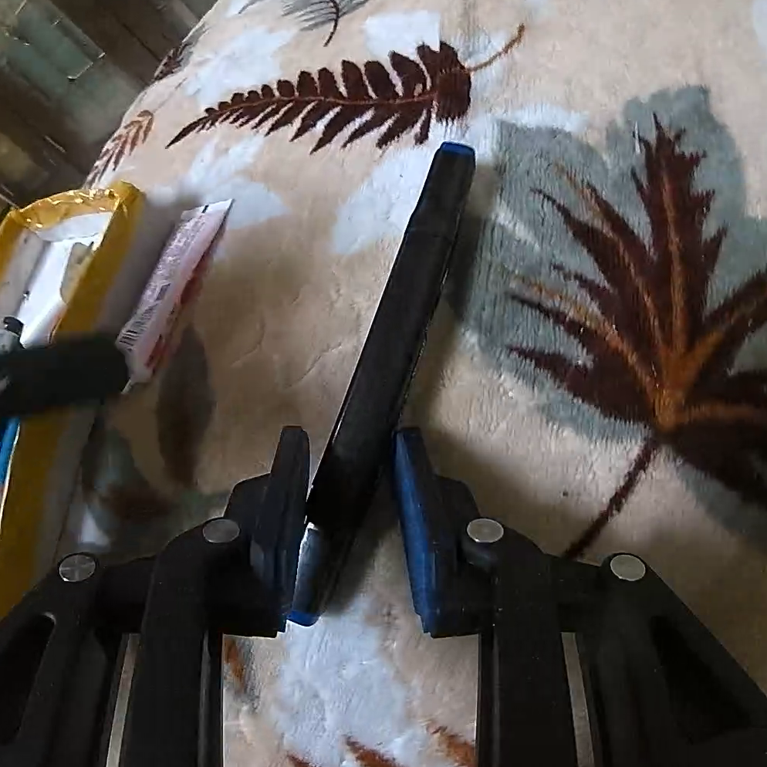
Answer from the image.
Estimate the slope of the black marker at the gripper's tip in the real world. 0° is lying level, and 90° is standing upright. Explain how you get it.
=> Ends: upper (458, 143); lower (295, 621)
Axis, lower to upper (right, down, forward): x=0.32, y=-0.94, z=0.15
Up: x=-0.44, y=-0.32, z=-0.84
Result: 1 degree.
